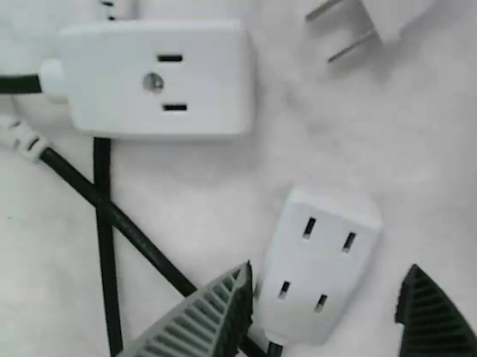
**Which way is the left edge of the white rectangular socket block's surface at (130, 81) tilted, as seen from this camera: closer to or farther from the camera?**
farther from the camera

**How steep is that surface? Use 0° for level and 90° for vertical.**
2°

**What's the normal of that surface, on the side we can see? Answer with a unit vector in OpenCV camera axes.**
[-0.10, 0.32, -0.94]

